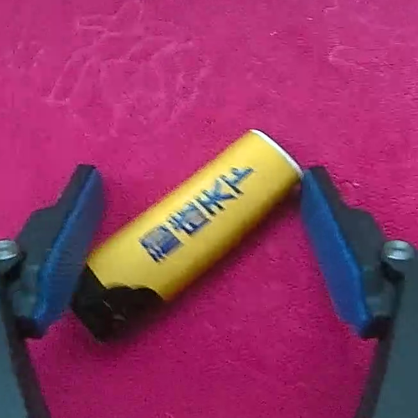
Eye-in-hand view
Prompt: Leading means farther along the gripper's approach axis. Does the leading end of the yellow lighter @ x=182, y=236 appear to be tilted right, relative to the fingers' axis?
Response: Yes

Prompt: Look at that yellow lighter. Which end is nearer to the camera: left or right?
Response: Left

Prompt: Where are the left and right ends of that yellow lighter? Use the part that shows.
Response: x=79, y=318 and x=279, y=146

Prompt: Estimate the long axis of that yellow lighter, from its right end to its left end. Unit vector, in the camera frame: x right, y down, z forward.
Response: [-0.71, 0.65, -0.26]

